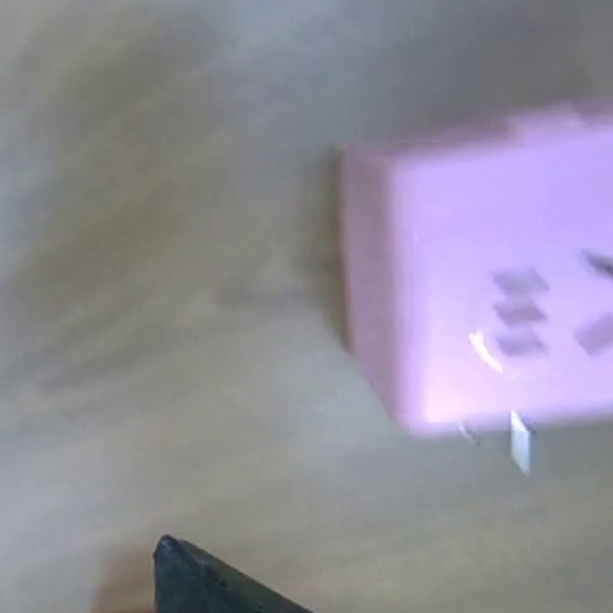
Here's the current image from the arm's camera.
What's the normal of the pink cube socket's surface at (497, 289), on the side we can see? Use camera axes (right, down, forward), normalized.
x=0.13, y=0.21, z=-0.97
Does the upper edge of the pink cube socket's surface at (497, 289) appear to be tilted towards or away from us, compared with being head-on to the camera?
Towards
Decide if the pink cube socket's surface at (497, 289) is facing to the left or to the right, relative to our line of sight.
Right
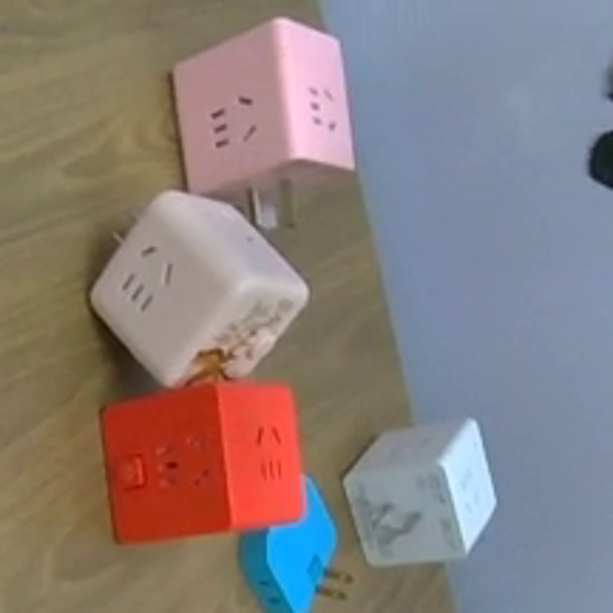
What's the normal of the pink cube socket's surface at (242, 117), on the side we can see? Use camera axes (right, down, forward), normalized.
x=-0.51, y=-0.01, z=-0.86
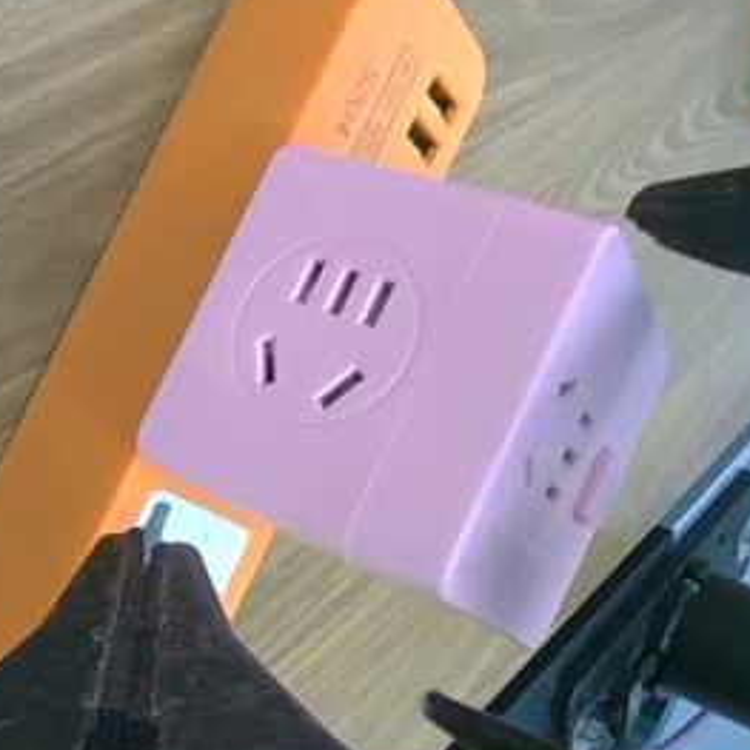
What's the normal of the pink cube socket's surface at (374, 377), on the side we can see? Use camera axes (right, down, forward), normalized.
x=-0.32, y=-0.34, z=-0.88
